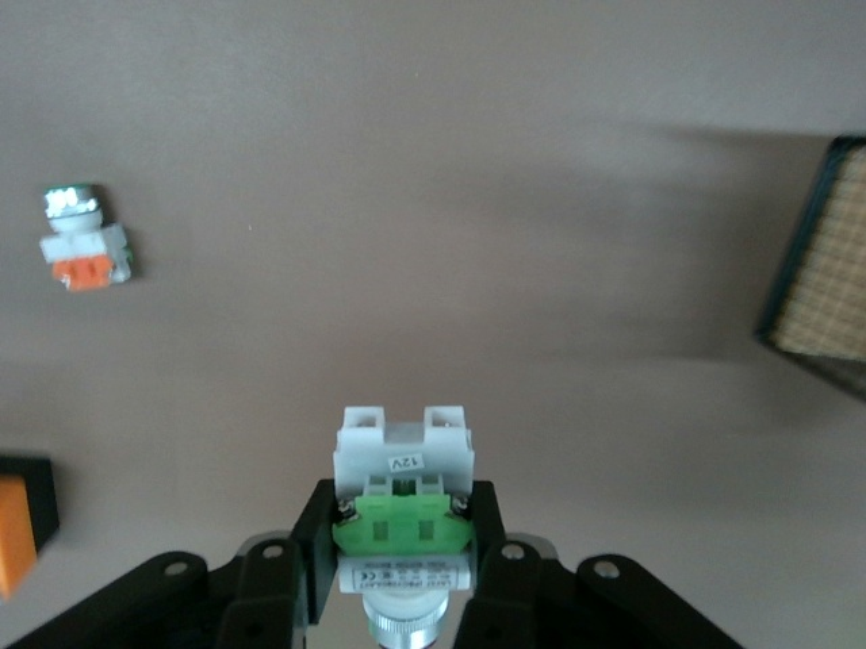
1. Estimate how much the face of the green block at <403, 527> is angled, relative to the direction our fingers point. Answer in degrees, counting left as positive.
-1
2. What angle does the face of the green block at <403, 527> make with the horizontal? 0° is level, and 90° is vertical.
5 deg
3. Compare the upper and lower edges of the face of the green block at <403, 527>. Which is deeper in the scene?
lower
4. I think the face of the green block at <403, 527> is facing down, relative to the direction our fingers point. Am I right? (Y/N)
Y
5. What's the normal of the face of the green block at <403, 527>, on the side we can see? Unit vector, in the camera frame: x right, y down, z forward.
[0.02, 0.30, -0.95]
